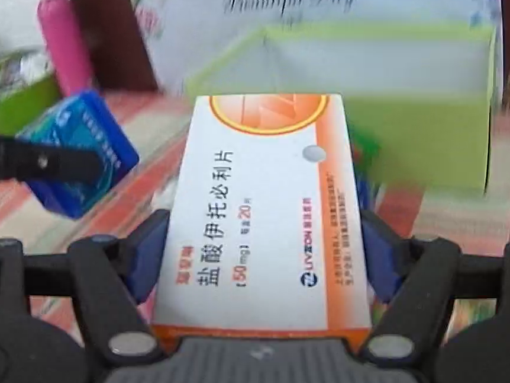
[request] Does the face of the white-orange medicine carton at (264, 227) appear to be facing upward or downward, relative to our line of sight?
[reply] up
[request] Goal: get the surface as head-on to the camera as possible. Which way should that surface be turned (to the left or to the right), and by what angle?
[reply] turn it 3 deg right
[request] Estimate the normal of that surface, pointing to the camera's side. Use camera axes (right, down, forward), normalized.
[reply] [-0.06, -0.61, -0.79]
